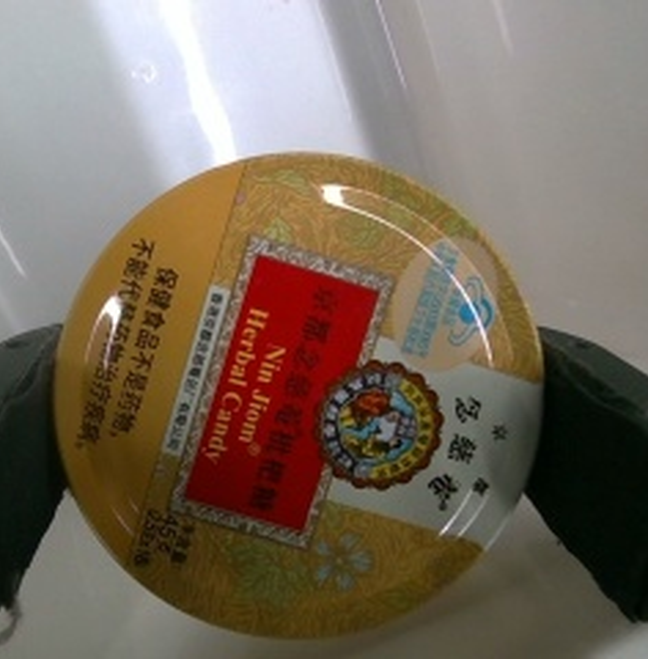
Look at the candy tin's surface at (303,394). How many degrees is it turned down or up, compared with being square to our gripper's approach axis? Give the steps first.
Normal (right, down, forward): x=0.14, y=0.14, z=-0.98
Fingers: x=-0.14, y=-0.31, z=0.94
Result: Up by 10 degrees.
